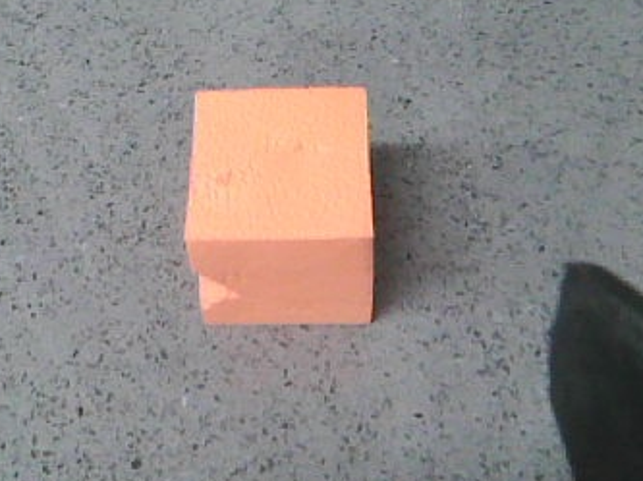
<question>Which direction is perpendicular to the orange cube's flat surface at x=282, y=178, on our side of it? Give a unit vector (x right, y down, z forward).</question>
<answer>x=-0.01, y=-0.50, z=-0.86</answer>
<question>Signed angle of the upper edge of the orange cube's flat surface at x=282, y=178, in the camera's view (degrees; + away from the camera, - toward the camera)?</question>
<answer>34</answer>
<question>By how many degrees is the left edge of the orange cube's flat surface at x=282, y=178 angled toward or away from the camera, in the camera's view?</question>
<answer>Away by 3°</answer>
